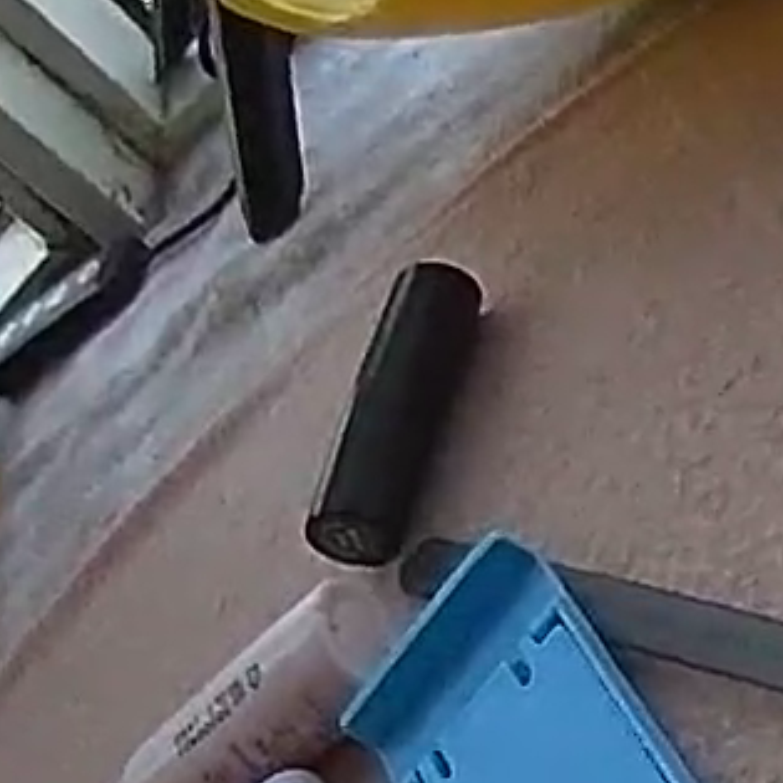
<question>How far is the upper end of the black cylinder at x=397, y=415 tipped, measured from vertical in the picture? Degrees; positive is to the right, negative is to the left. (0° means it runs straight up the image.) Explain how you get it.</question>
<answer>Ends: upper x=451, y=265; lower x=350, y=568
Result: 18</answer>
